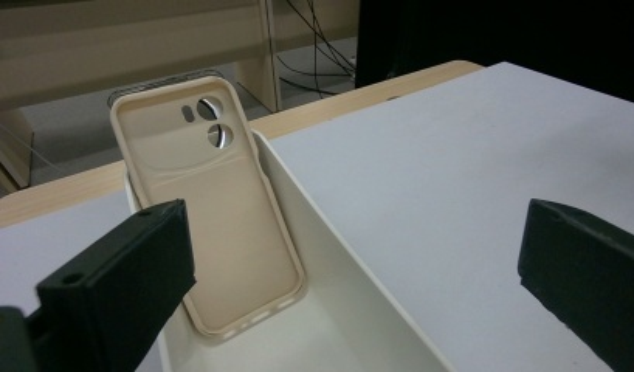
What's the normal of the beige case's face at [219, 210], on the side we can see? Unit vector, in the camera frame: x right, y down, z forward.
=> [0.33, -0.08, -0.94]
